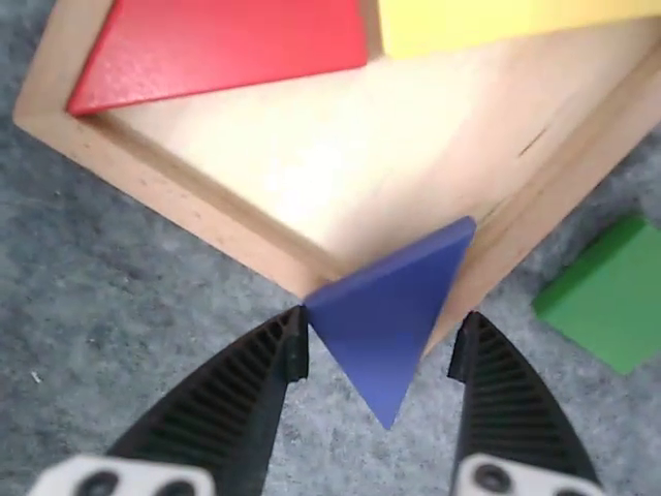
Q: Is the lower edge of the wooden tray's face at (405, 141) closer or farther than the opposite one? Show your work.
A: Normal (right, down, forward): x=-0.05, y=0.41, z=-0.91
Result: farther
